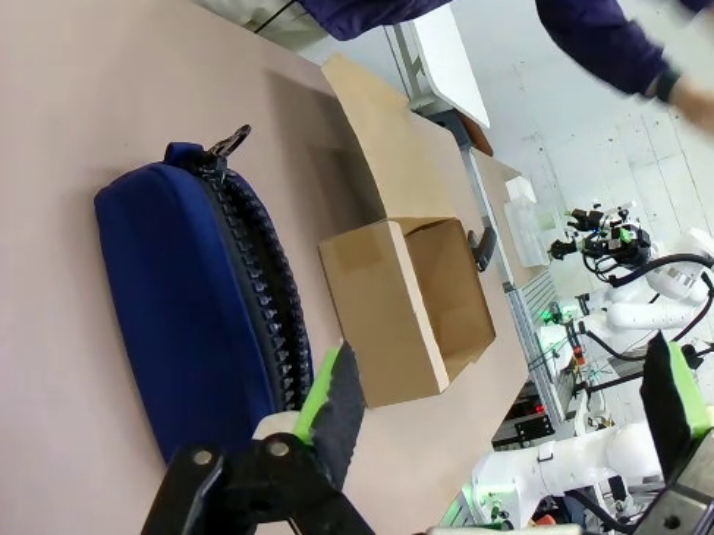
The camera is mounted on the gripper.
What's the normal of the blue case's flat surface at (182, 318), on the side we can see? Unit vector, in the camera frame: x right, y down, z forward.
x=-0.23, y=0.08, z=-0.97
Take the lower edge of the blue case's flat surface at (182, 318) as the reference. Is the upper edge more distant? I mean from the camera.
Nope.
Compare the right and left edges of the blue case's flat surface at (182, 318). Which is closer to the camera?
Right.
